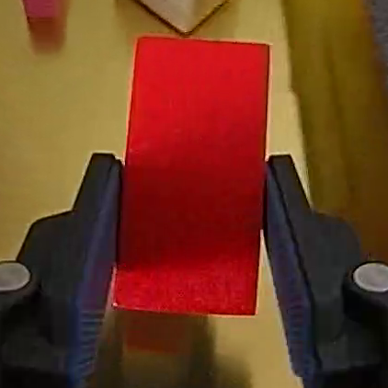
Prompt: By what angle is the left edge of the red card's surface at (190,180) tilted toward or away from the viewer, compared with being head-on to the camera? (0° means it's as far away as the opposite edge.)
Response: 2 degrees away from the viewer.

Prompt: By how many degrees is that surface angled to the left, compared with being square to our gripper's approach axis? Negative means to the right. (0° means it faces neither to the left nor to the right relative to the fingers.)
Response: 3

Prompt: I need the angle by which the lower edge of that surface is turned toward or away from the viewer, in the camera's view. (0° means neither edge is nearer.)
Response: 0 degrees.

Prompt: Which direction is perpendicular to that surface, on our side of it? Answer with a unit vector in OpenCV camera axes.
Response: (-0.03, 0.02, -1.00)

